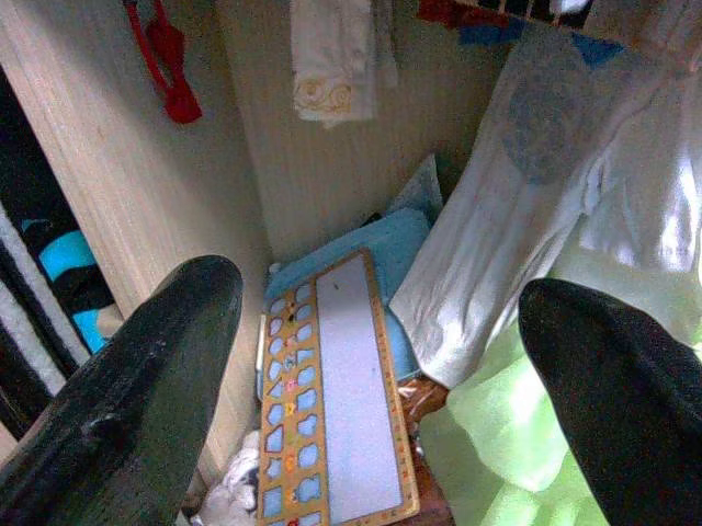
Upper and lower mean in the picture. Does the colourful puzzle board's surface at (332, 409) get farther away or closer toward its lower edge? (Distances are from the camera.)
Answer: closer
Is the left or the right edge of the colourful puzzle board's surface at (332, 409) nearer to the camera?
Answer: right
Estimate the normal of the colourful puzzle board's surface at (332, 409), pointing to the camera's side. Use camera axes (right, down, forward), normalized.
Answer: [-0.52, -0.54, -0.66]
